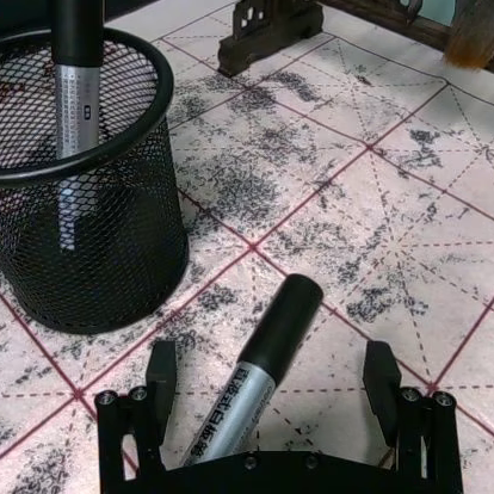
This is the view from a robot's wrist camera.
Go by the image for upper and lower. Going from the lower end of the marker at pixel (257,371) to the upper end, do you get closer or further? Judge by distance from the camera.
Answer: further
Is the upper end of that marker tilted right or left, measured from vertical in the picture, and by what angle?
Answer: right by 29 deg
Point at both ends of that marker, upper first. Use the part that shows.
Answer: (308,278) and (200,476)
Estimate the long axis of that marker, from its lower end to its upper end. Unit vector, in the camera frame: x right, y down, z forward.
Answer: x=0.48, y=-0.71, z=0.52
